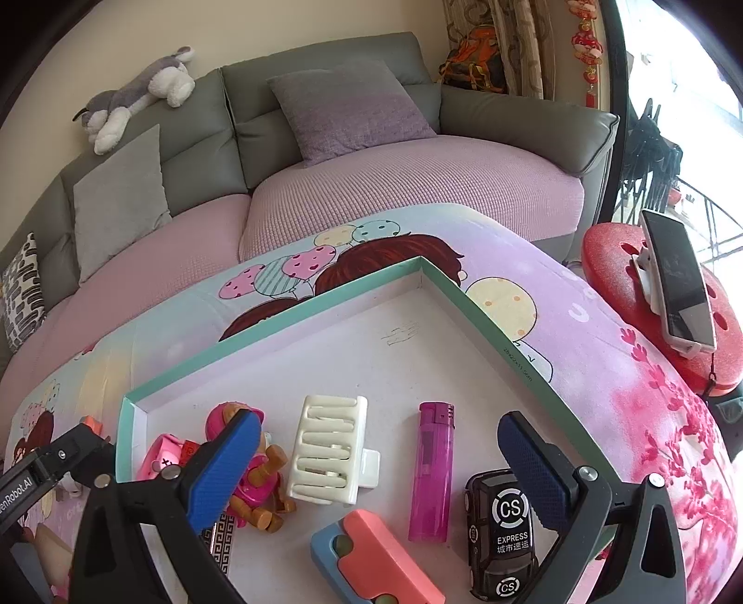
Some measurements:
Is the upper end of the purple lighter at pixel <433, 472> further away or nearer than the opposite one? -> Further away.
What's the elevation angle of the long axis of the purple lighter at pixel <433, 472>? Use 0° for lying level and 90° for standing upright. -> 3 degrees.
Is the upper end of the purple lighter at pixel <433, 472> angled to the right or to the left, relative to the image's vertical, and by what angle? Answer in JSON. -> {"direction": "right", "degrees": 6}
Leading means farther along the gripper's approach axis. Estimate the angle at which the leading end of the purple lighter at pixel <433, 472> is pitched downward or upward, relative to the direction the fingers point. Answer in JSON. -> {"direction": "up", "degrees": 38}
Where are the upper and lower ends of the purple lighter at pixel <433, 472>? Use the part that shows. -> <438, 401> and <424, 541>
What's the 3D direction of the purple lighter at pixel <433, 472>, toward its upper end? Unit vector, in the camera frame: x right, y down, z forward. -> (0.17, -0.72, 0.67)
